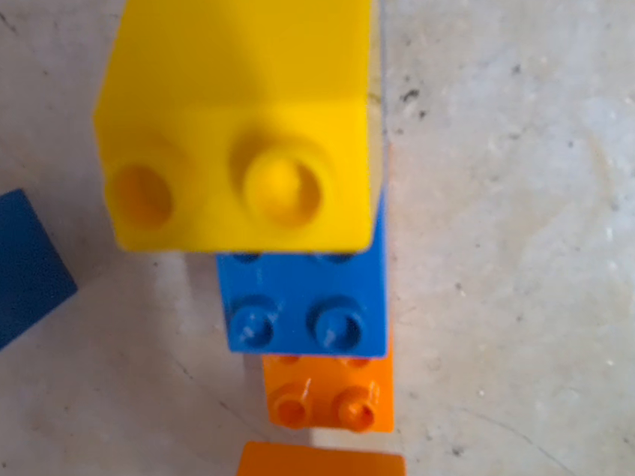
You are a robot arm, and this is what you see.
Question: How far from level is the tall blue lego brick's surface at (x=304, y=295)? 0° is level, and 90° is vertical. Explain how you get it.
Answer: Normal (right, down, forward): (-0.17, 0.36, -0.92)
Up: (-0.16, 0.35, -0.92)
Result: 1 deg

